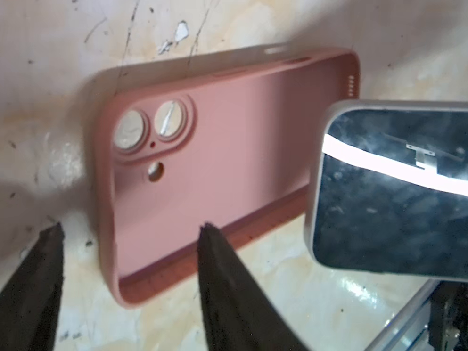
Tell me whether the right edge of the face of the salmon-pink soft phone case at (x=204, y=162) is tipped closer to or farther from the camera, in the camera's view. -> Farther from the camera.
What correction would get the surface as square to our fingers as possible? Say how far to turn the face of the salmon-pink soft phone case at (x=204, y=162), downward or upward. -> Turn it 18 deg downward.
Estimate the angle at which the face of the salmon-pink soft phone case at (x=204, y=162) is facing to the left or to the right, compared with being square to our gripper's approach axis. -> 29 deg to the right.
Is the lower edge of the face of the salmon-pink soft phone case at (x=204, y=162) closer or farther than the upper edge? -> Farther.
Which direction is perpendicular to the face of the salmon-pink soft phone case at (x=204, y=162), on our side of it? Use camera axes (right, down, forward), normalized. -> x=0.70, y=0.36, z=-0.61
